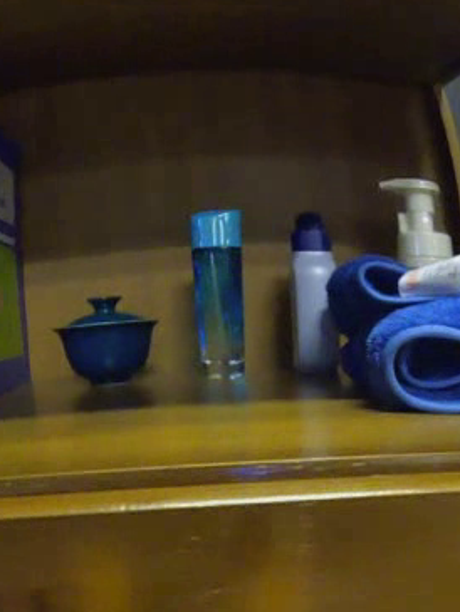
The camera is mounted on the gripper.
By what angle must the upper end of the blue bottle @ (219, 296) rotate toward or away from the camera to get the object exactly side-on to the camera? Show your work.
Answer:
Ends: upper (214, 211); lower (223, 381)
Axis, lower to upper (right, down, forward): x=-0.04, y=-0.99, z=-0.11
Result: turn it away from the camera by 5°
